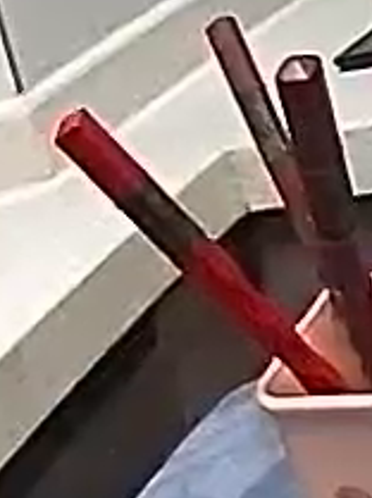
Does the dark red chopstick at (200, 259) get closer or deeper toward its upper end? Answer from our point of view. Closer.
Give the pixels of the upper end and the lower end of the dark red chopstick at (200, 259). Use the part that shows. (63, 118) and (342, 400)
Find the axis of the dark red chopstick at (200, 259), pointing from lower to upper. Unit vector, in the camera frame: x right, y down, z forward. (-0.67, -0.64, -0.37)
